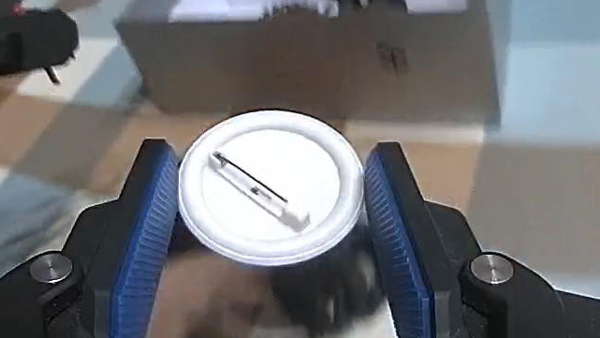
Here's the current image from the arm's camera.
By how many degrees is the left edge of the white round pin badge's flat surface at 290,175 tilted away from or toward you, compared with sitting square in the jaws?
0 degrees
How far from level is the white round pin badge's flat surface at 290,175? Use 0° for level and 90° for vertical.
24 degrees
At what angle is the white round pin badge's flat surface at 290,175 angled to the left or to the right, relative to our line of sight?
To the right by 2 degrees
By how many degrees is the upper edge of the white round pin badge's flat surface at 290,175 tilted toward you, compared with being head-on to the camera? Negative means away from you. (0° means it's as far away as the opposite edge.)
-24
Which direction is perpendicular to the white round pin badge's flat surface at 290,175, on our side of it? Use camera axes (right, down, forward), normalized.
[0.04, -0.42, -0.91]
